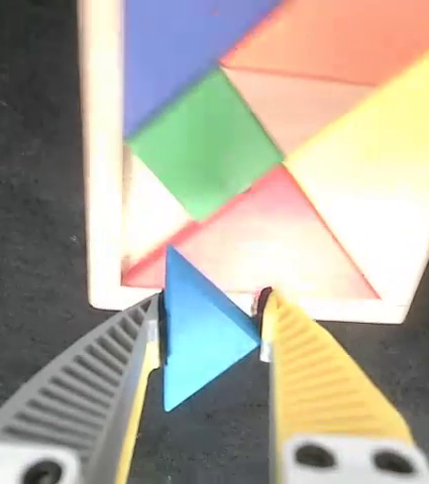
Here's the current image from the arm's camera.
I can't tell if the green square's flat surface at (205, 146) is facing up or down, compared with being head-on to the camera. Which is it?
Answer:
down
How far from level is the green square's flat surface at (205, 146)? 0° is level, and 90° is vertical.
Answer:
2°
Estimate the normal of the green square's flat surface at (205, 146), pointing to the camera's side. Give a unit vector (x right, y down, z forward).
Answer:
[0.09, 0.47, -0.88]
